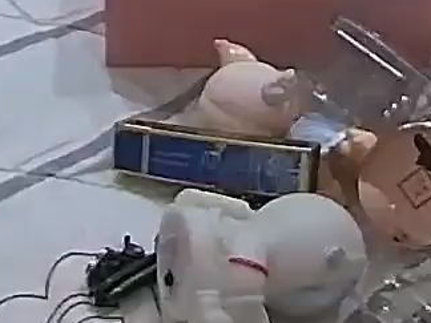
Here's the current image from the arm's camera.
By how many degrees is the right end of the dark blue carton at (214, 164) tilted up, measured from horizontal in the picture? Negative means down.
-10

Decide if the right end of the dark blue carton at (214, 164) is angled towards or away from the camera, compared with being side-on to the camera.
towards

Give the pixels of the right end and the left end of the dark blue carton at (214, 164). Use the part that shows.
(318, 180) and (110, 144)

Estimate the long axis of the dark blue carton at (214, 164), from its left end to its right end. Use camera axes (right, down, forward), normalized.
x=0.94, y=0.17, z=-0.31

